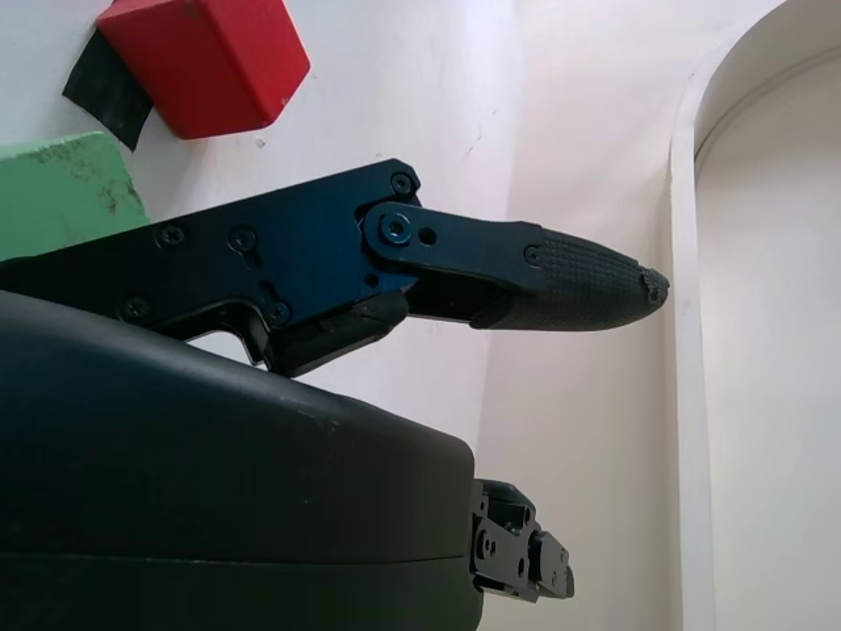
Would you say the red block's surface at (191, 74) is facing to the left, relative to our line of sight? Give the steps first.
Normal (right, down, forward): x=-0.22, y=0.79, z=-0.57
Result: Yep.
